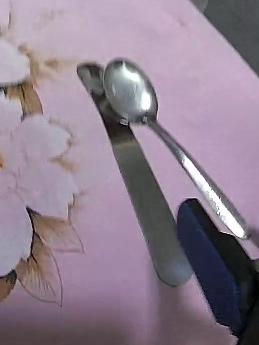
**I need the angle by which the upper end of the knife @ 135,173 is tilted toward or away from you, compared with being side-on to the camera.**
27° away

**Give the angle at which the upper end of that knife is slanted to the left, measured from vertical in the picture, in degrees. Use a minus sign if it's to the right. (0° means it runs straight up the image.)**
24

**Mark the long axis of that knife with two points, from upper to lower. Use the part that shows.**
83,62 and 181,284

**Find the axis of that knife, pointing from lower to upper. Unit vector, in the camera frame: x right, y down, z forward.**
x=-0.37, y=-0.84, z=0.40

